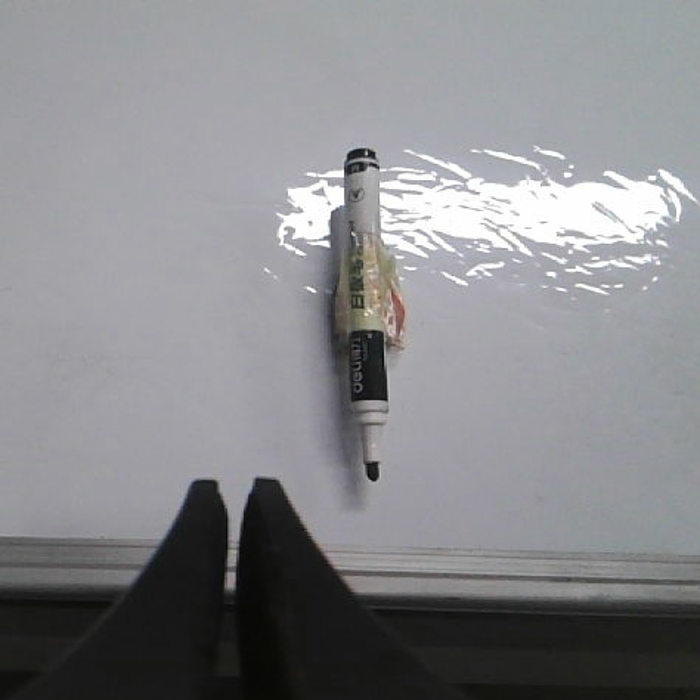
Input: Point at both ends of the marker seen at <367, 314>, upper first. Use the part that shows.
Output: <361, 148> and <373, 480>
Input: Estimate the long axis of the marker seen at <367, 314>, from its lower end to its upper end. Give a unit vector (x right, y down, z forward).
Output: (-0.03, -0.98, 0.22)
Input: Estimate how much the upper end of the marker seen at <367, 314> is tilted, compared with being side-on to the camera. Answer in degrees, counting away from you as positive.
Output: 16
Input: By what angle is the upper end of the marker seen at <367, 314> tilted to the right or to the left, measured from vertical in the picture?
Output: 2 degrees to the left
